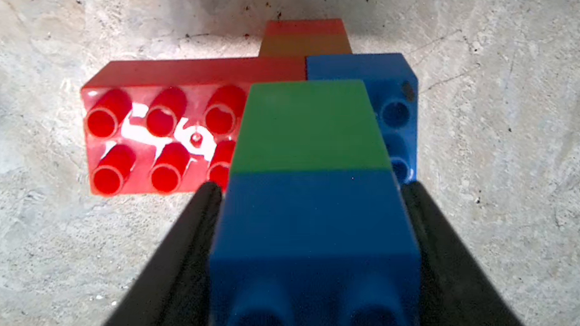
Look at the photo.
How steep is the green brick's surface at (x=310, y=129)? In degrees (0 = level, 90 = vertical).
86°

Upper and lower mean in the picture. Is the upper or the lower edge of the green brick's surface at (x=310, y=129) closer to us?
the lower edge

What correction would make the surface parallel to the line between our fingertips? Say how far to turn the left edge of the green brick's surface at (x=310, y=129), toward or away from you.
0°

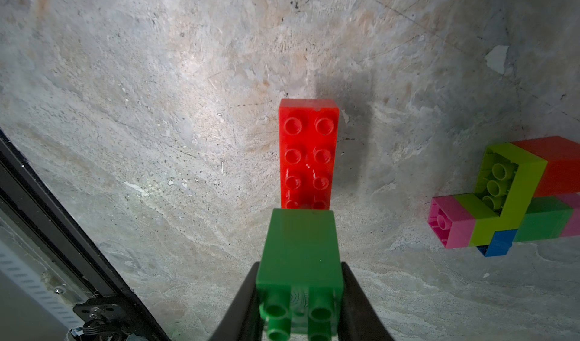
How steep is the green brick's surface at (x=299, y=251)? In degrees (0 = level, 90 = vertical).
89°

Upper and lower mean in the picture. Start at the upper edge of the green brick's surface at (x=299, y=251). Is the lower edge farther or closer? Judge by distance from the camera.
closer

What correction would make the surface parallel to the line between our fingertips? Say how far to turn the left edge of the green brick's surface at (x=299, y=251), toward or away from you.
turn it away from me by 1°

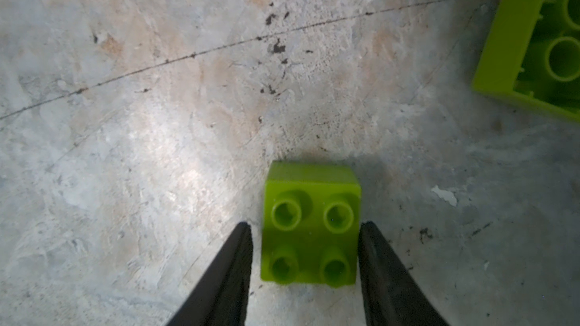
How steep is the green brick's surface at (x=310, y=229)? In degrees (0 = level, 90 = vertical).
4°

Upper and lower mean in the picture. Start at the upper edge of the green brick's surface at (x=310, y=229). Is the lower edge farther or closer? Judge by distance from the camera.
farther

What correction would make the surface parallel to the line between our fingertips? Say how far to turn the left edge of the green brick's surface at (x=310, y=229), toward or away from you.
turn it away from me by 2°

